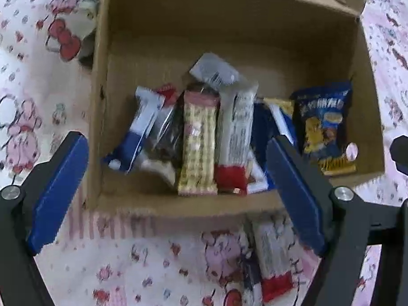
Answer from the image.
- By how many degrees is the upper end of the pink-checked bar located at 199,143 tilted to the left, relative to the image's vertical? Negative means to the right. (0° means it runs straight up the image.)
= -5
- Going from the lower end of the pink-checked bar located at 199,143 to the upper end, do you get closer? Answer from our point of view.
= no
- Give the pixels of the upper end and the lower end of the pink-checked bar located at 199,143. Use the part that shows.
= 203,91 and 194,196
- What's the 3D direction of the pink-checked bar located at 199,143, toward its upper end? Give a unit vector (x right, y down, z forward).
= x=0.07, y=-0.99, z=0.13
